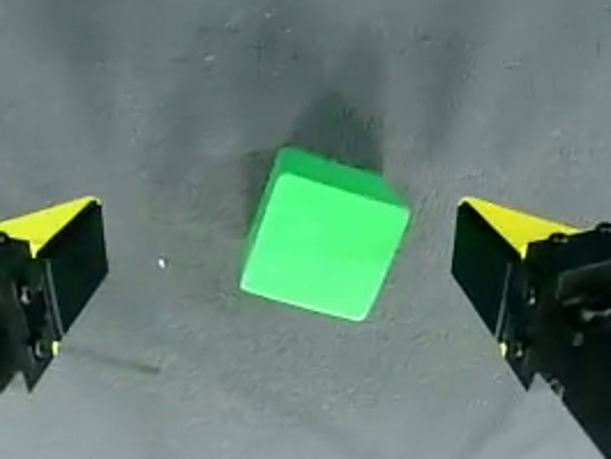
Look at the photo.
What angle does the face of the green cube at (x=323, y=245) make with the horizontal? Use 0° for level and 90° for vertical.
0°.

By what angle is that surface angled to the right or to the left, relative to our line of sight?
4° right.

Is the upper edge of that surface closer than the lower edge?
Yes.

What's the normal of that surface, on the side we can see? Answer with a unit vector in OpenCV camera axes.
[0.03, 0.36, -0.93]

